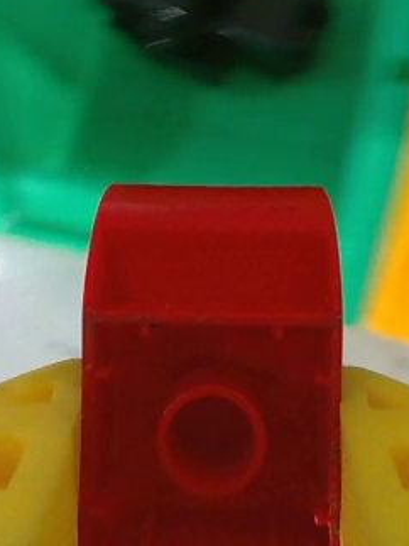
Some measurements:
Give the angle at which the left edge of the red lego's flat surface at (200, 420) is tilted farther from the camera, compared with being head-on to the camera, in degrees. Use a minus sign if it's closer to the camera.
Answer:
2
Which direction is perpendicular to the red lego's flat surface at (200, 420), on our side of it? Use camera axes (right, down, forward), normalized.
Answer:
[-0.03, 0.00, -1.00]
